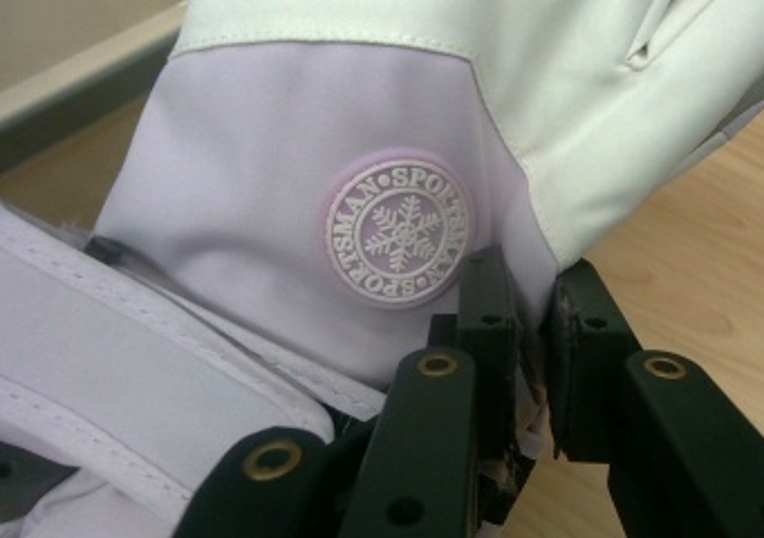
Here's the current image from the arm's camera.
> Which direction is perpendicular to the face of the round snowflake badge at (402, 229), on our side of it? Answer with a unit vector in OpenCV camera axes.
x=0.00, y=0.35, z=-0.94
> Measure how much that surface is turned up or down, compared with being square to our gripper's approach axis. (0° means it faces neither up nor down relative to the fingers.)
3 degrees down
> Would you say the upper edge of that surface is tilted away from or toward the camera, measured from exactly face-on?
toward the camera
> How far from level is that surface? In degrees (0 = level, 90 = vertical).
54 degrees
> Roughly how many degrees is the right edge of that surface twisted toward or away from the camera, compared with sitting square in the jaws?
10 degrees away from the camera
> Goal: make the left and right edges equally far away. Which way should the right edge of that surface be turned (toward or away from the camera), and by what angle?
turn it 2 degrees toward the camera
